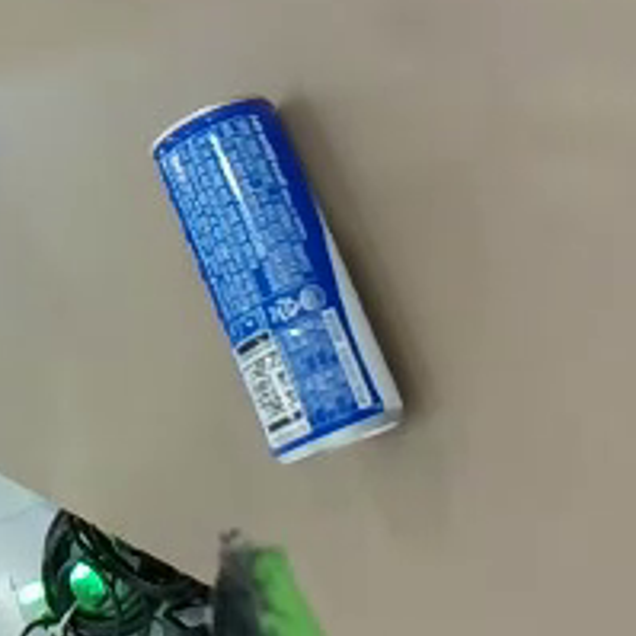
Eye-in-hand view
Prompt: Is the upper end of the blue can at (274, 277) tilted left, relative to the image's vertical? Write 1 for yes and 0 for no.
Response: 1

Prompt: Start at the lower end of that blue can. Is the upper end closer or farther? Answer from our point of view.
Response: Farther

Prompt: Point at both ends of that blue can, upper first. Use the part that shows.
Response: (205, 108) and (338, 449)

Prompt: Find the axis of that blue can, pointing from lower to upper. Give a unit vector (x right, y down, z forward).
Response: [-0.36, -0.92, 0.14]

